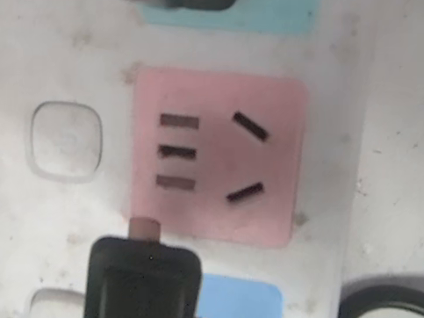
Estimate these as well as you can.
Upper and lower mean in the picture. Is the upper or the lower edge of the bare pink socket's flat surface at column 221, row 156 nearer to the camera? The upper edge.
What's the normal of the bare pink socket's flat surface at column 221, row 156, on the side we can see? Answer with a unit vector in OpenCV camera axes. x=-0.01, y=0.38, z=-0.92
